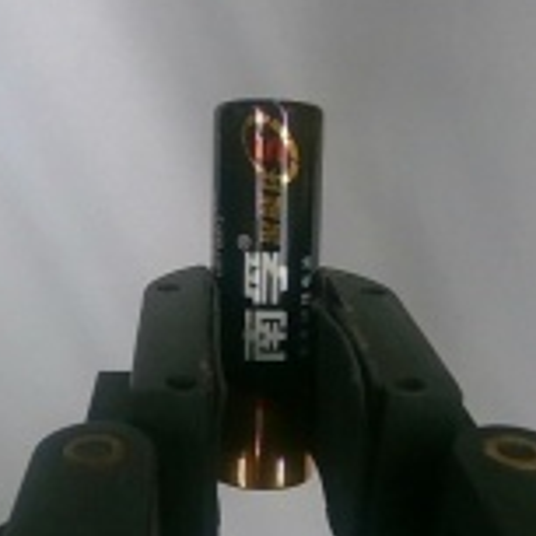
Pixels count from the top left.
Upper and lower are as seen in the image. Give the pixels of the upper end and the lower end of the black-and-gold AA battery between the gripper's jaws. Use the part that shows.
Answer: [264, 99] and [271, 485]
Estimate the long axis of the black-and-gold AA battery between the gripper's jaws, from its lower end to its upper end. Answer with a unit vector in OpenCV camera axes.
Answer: x=-0.02, y=-1.00, z=-0.07
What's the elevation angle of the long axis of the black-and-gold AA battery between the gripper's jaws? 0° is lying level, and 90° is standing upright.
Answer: 3°.
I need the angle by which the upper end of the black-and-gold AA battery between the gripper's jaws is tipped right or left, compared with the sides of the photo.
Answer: Left by 1°.
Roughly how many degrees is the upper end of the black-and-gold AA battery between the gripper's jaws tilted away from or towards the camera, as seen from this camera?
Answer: Towards by 6°.
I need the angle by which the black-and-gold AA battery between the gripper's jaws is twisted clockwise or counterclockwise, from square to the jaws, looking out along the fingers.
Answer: Counterclockwise by 2°.
